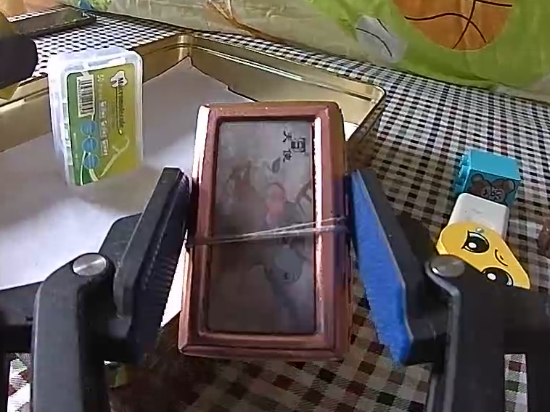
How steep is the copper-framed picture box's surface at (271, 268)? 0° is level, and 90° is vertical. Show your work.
Normal (right, down, forward): (-0.09, -0.28, -0.96)
Up: (0.13, -0.77, -0.62)
Result: 37 deg
